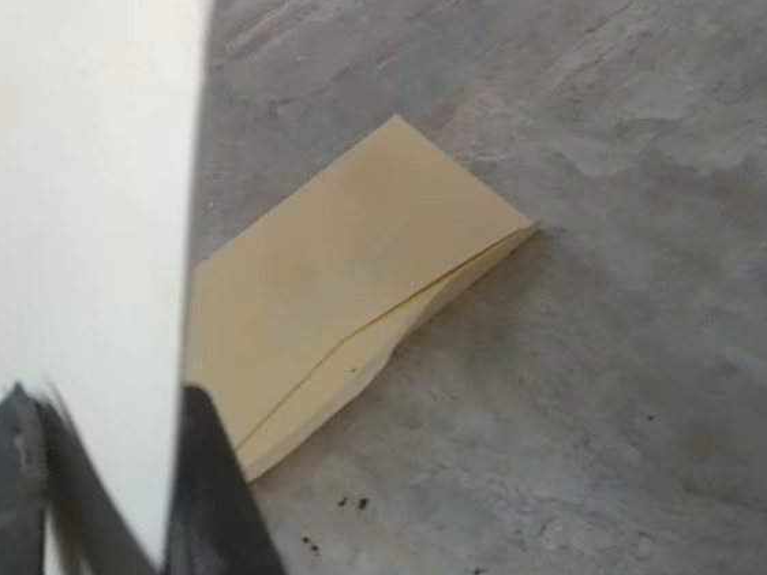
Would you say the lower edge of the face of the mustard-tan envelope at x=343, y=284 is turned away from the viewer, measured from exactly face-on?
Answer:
no
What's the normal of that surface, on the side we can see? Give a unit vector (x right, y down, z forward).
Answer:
[-0.24, -0.58, -0.78]
